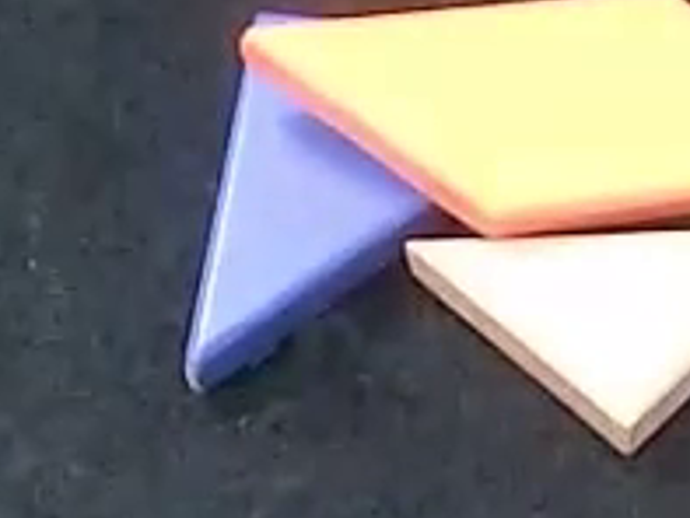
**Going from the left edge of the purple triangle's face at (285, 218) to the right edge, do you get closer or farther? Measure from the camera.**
closer

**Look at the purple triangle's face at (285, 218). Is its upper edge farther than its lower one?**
yes

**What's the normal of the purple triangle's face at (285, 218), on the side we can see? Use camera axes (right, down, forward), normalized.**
[-0.18, -0.42, -0.89]

